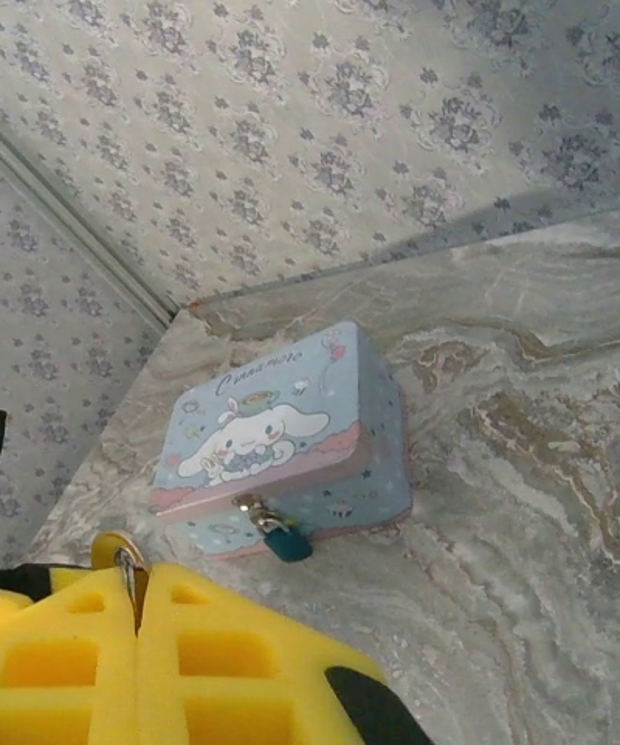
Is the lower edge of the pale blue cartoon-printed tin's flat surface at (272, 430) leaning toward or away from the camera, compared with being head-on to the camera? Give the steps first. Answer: Normal (right, down, forward): x=-0.53, y=-0.62, z=-0.59
Result: toward
